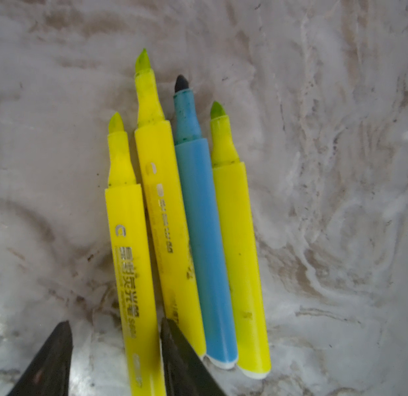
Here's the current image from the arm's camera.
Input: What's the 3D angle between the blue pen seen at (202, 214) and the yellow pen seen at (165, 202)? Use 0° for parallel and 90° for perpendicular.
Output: 2 deg.
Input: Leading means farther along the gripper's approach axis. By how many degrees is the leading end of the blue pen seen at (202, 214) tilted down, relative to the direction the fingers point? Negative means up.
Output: -70
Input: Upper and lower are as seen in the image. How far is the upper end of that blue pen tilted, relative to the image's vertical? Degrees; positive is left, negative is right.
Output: 9
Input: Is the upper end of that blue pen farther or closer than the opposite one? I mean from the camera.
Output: Closer.
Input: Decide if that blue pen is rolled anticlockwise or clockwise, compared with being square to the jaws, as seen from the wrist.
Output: Anticlockwise.
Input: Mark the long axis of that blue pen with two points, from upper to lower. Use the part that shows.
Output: (179, 75) and (226, 368)
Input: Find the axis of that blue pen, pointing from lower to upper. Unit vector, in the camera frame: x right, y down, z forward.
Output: [-0.16, -0.98, -0.14]
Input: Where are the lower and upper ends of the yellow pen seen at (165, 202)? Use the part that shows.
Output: (188, 356) and (141, 50)
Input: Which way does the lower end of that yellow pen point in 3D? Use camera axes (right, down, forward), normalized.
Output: [0.14, 0.98, 0.12]
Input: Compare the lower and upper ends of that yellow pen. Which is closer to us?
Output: The upper end.
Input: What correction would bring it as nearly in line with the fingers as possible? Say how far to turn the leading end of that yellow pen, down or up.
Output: Turn it 69 deg down.
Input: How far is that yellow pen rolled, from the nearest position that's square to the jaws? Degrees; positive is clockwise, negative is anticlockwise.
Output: -11
